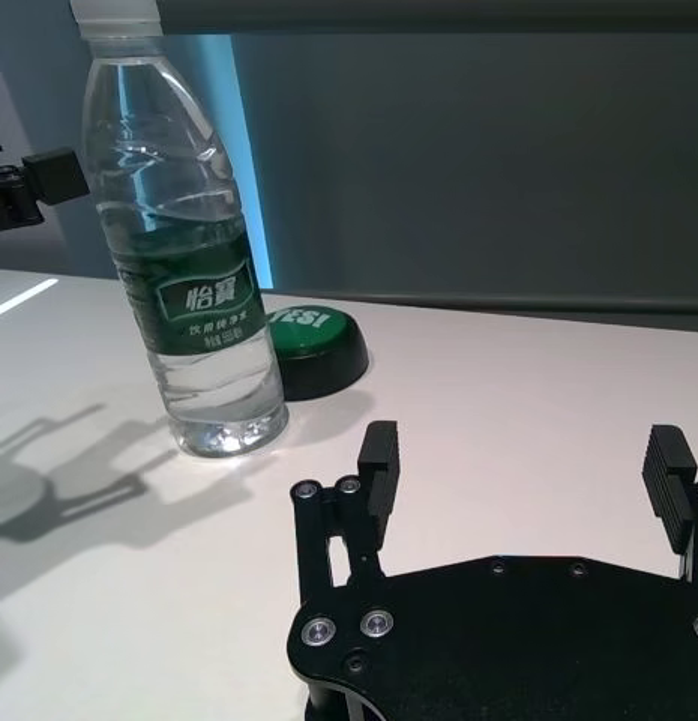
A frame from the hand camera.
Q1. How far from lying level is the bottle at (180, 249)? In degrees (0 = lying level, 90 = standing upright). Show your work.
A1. Ends: upper (105, 0); lower (240, 451)
Axis, lower to upper (right, down, forward): x=-0.16, y=-0.89, z=-0.43
Up: x=-0.12, y=-0.87, z=-0.49
Result: 86 deg.

